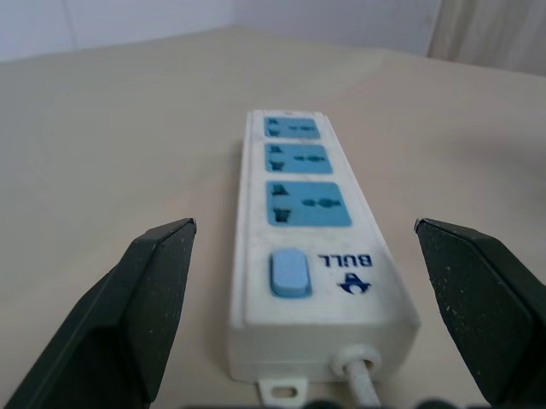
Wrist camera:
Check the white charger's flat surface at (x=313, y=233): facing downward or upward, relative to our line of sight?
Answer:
upward
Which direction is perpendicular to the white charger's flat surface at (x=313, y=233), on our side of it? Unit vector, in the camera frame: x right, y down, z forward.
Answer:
[0.04, -0.82, -0.58]
